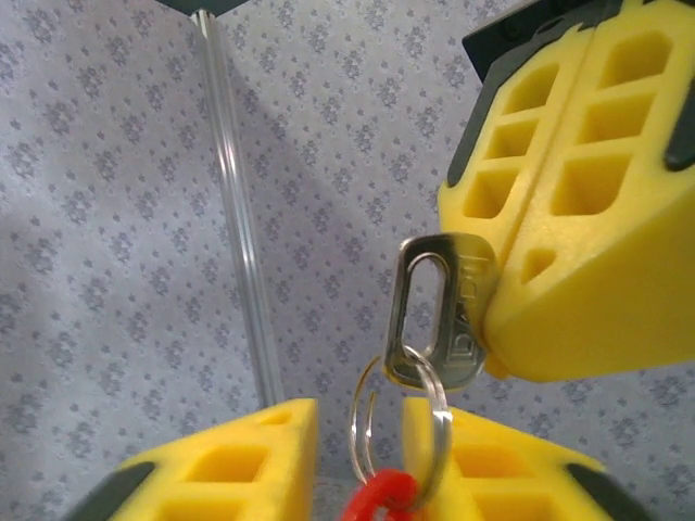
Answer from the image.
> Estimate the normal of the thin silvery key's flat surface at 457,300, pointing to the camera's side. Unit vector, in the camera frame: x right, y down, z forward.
x=0.36, y=0.09, z=-0.93
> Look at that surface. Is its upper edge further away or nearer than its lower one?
Nearer.
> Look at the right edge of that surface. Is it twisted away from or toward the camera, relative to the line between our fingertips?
Away.
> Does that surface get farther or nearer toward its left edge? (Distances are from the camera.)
Nearer.
